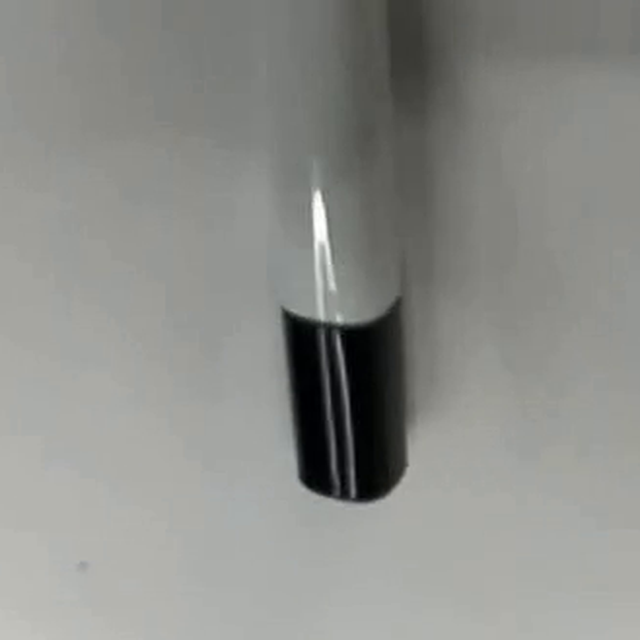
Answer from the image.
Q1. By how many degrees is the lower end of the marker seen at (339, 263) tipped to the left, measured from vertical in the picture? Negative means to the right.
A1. -4

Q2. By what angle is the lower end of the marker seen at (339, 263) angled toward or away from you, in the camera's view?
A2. 15 degrees away

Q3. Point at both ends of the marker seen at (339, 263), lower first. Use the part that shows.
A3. (355, 501) and (321, 0)

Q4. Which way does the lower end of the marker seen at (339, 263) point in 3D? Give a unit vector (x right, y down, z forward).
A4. [0.06, 0.96, 0.29]

